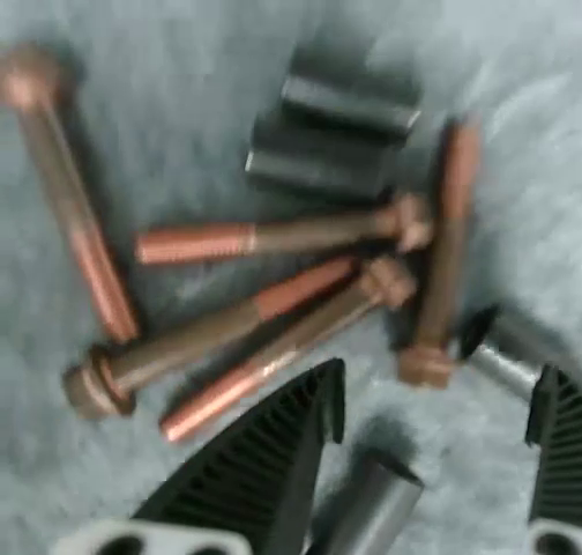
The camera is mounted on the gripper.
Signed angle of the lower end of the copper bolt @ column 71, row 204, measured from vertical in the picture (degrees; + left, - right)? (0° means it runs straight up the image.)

-21

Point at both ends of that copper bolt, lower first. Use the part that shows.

column 125, row 341 and column 13, row 46

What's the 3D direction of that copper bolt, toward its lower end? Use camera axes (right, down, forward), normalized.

x=0.35, y=0.93, z=-0.04

